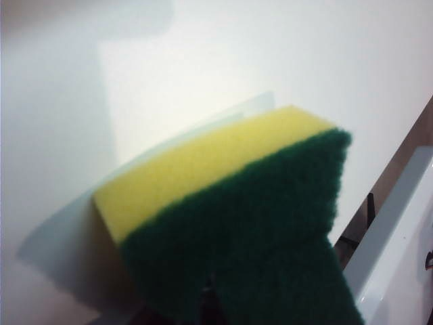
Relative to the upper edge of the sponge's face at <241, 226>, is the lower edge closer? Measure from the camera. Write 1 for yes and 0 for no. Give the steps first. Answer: Normal (right, down, forward): (0.40, 0.23, -0.89)
Result: 0
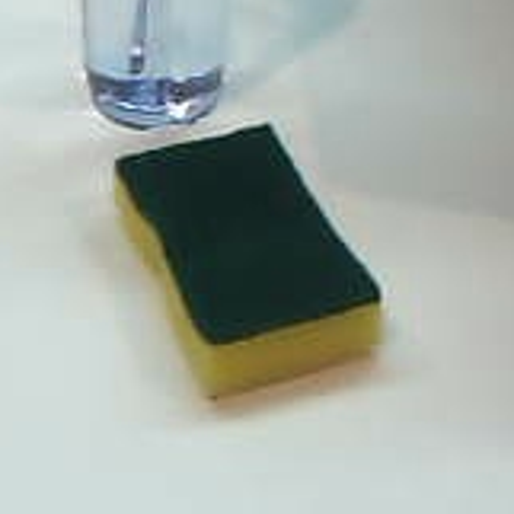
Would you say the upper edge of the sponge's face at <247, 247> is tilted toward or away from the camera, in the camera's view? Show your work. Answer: Normal (right, down, forward): (0.05, -0.68, -0.73)
Result: Away.
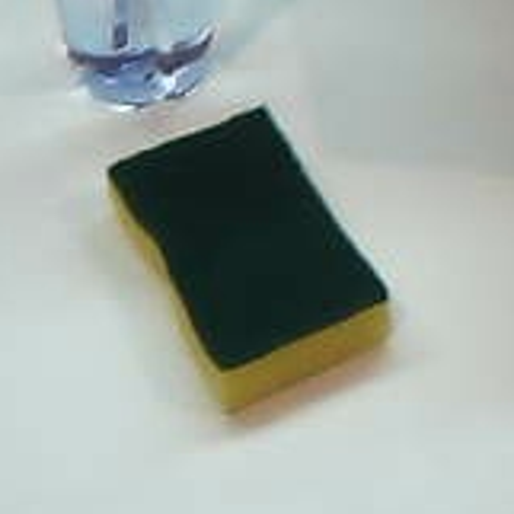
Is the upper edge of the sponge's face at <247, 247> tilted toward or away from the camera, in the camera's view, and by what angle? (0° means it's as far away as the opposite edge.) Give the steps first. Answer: Normal (right, down, forward): (-0.02, -0.55, -0.84)
Result: Away by 33 degrees.
